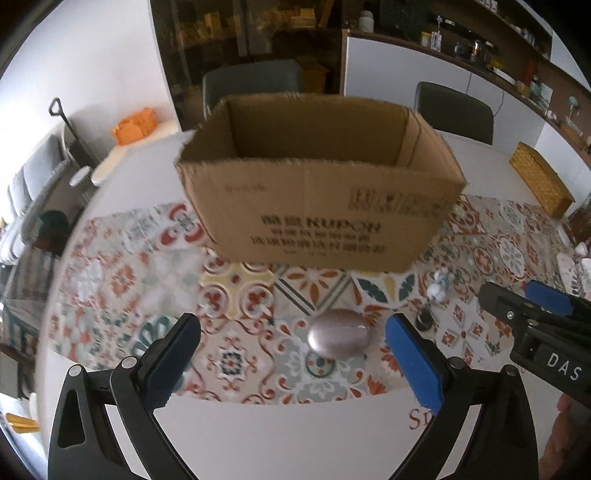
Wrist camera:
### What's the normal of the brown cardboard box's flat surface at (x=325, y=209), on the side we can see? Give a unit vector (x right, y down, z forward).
x=-0.09, y=0.82, z=-0.56

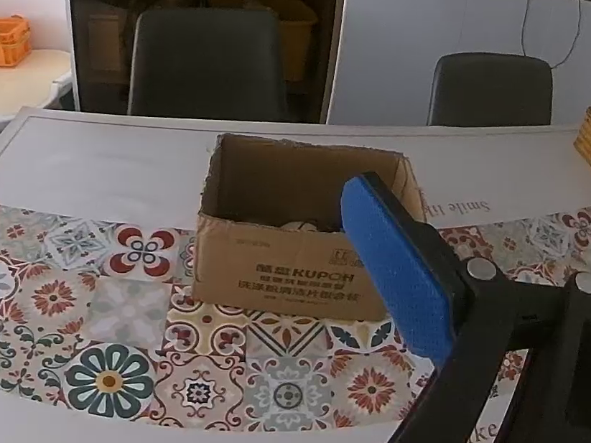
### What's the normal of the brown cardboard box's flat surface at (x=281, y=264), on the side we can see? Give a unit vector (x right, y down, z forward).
x=-0.05, y=0.71, z=-0.71

